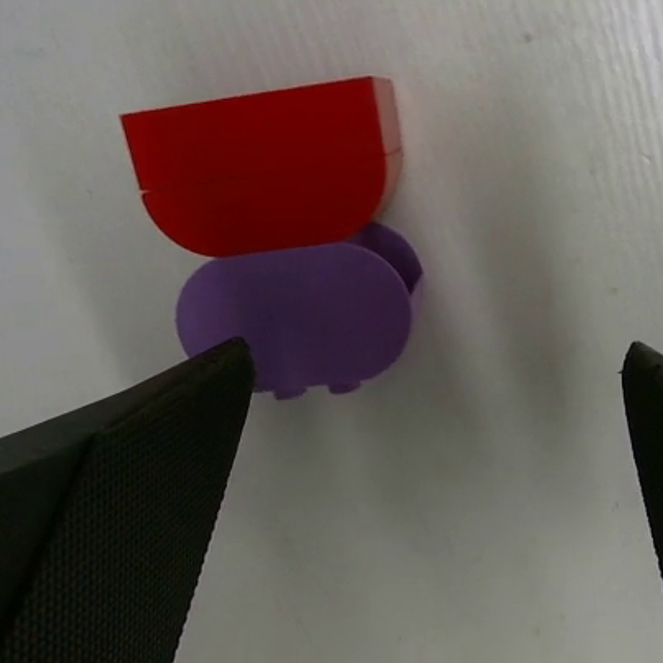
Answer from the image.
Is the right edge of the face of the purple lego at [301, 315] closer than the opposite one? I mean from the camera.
Yes
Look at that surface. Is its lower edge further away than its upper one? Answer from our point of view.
Yes
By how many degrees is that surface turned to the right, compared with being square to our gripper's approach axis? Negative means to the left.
-2
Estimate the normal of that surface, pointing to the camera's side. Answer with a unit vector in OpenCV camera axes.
[-0.22, 0.34, -0.92]
